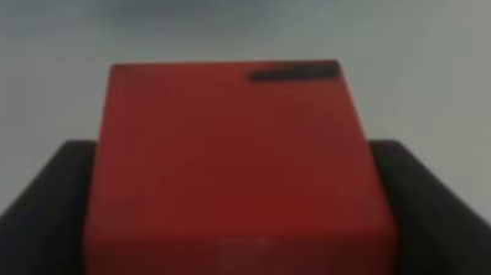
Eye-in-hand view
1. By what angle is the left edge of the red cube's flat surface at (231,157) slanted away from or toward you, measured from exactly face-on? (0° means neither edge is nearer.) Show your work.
Normal (right, down, forward): [0.03, -0.78, -0.62]
Result: toward me by 2°
